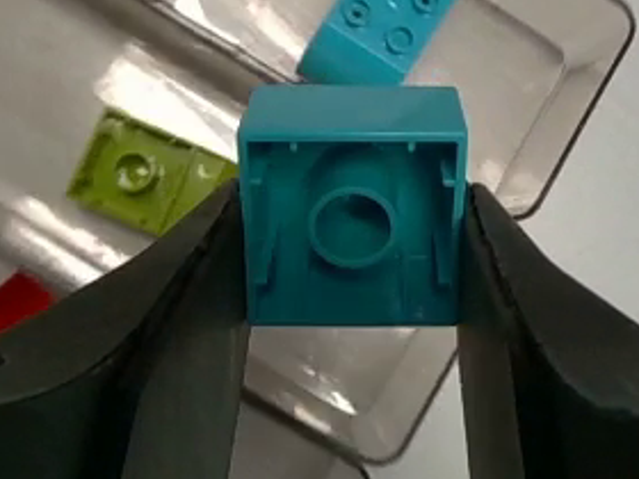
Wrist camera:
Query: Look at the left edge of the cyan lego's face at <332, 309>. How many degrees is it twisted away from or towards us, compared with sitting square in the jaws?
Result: 2 degrees towards.
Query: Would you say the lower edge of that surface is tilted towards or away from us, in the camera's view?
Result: Away.
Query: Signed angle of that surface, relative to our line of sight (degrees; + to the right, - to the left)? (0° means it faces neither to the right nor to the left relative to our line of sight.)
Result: -3
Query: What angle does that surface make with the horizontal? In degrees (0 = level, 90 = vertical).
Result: 13 degrees.
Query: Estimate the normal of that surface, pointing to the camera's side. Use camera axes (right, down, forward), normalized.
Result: (-0.06, 0.18, -0.98)
